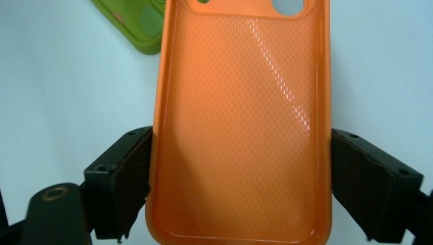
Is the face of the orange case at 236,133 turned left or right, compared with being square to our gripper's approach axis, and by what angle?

2 deg left

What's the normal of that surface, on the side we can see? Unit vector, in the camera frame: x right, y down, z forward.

(-0.02, -0.14, -0.99)

